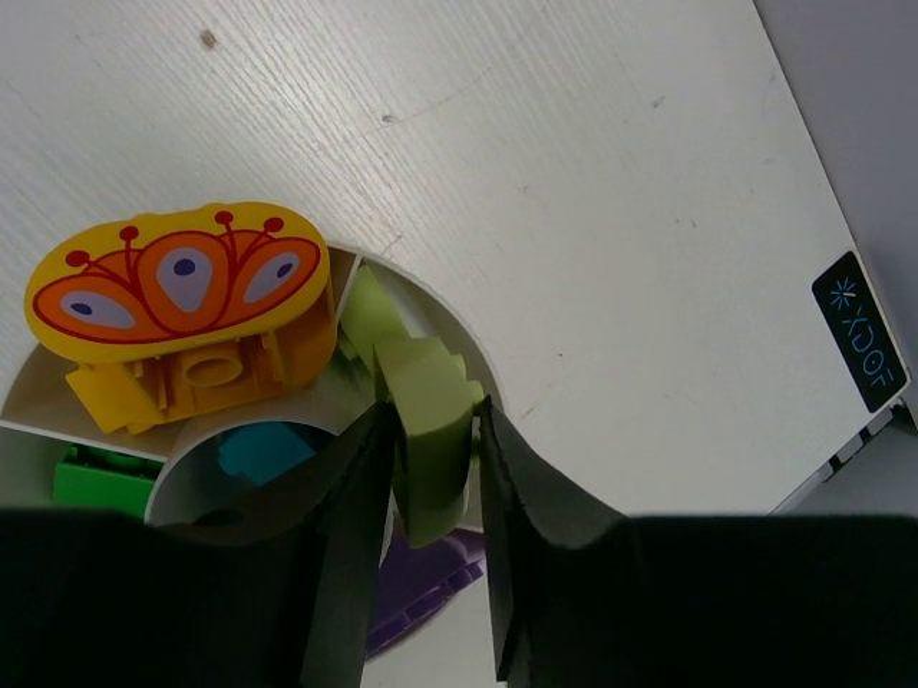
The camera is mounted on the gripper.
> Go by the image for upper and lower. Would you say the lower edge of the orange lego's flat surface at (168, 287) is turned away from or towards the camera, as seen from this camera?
Towards.
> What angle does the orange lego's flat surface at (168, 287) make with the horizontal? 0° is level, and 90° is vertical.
44°.
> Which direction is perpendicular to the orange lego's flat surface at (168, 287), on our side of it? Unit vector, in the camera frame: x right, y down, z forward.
(0.14, -0.49, -0.86)
